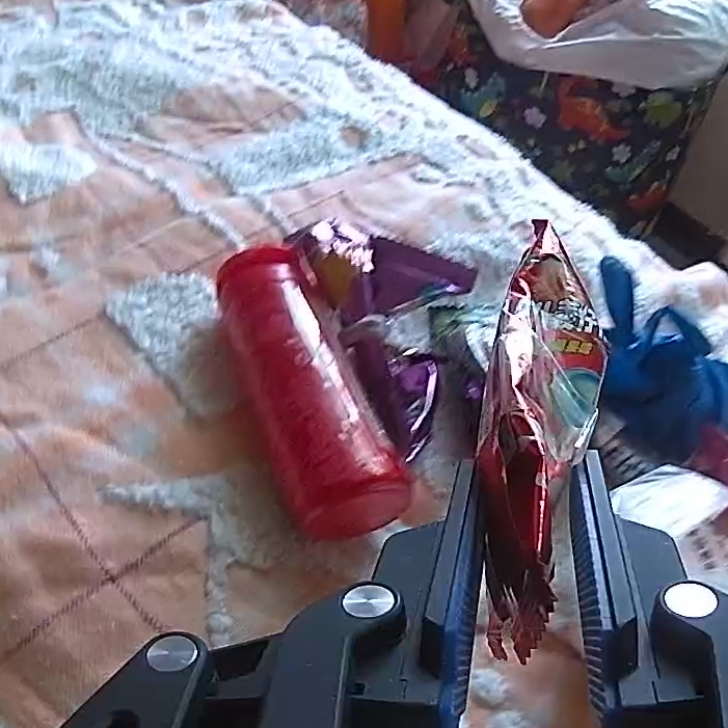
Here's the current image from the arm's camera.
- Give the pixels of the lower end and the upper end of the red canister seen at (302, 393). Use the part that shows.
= (365, 533) and (247, 249)
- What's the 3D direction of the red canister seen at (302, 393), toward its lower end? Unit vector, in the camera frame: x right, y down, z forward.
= [0.38, 0.77, -0.52]
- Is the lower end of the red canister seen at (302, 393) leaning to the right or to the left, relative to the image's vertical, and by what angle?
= right by 23 degrees
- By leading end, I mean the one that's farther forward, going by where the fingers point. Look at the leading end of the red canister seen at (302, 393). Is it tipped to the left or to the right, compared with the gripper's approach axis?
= left
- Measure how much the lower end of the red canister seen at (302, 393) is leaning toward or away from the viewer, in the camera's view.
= toward by 33 degrees
